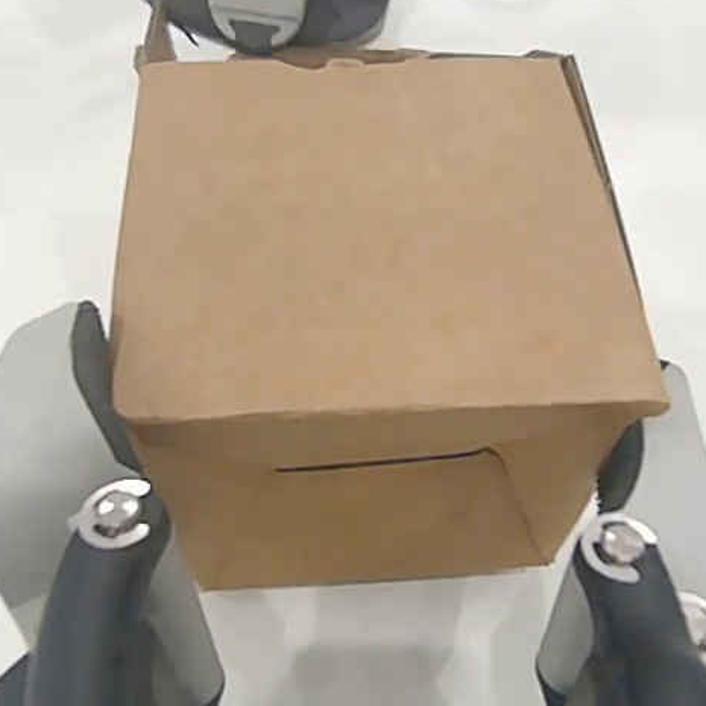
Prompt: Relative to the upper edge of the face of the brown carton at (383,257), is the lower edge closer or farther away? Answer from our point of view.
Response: Closer.

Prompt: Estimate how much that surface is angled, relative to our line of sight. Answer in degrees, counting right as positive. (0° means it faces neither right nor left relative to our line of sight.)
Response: 3

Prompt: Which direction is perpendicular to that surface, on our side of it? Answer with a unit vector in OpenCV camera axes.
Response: [0.01, -0.53, -0.85]

